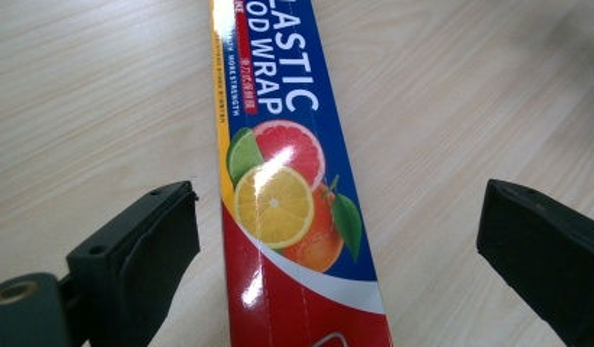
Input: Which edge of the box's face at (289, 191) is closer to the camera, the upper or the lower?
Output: lower
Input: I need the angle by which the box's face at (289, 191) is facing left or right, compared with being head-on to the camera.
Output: right by 6 deg
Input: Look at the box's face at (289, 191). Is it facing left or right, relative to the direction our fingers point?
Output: right
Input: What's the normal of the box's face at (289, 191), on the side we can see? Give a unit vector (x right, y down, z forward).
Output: (0.11, -0.38, -0.92)
